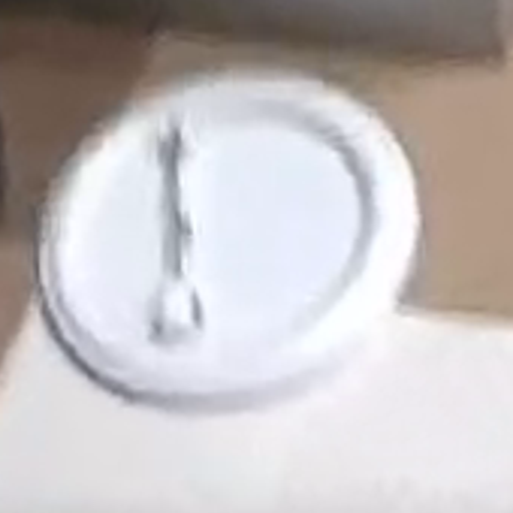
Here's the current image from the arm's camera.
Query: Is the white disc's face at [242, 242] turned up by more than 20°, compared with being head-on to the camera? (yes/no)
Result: yes
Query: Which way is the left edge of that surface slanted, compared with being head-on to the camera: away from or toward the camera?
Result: away
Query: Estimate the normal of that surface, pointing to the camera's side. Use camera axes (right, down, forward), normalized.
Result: (-0.25, -0.50, -0.83)
